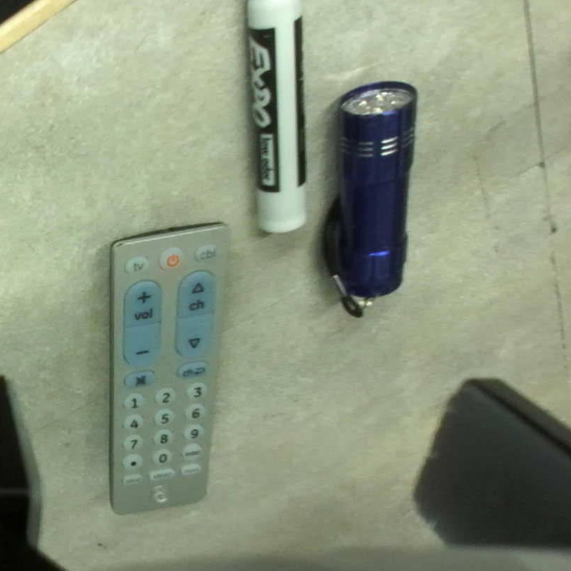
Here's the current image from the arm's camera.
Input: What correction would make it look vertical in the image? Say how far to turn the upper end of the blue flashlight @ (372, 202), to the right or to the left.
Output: turn it 8 deg to the left
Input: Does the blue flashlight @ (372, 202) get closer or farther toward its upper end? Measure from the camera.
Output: closer
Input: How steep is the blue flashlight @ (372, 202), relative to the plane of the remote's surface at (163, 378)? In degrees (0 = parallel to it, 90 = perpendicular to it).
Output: 7 deg
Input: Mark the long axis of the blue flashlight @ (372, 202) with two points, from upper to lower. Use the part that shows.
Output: (388, 81) and (356, 316)
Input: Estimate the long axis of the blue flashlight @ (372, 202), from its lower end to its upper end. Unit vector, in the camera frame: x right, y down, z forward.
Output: (0.02, -0.80, -0.60)
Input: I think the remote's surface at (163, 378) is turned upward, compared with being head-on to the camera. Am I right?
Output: no
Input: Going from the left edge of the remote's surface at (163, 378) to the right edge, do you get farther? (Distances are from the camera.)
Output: yes
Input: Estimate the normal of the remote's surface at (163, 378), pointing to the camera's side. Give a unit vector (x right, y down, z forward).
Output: (0.44, 0.44, -0.78)
